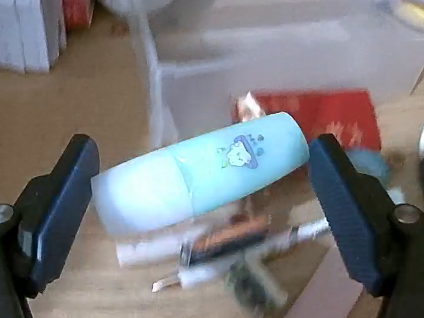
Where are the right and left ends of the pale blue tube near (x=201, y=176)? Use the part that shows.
(x=302, y=132) and (x=98, y=213)

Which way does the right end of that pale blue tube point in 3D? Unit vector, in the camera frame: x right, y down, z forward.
x=0.90, y=-0.36, z=0.23

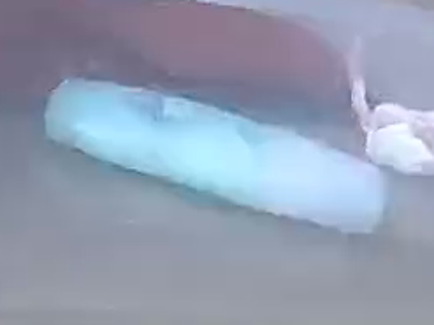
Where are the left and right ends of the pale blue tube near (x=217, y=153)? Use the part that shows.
(x=49, y=100) and (x=384, y=213)

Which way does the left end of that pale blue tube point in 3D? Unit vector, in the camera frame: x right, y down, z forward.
x=-0.79, y=-0.26, z=-0.55

